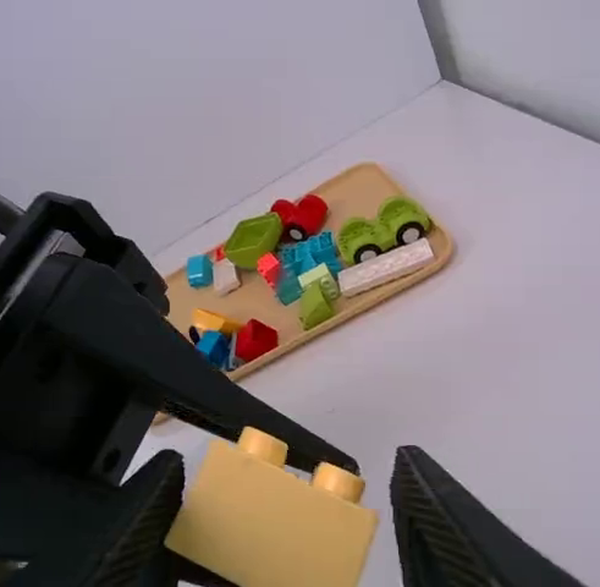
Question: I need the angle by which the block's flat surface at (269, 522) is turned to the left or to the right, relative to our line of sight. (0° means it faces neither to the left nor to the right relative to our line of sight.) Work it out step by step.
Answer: Normal (right, down, forward): x=-0.01, y=-0.34, z=-0.94
Result: 4° left

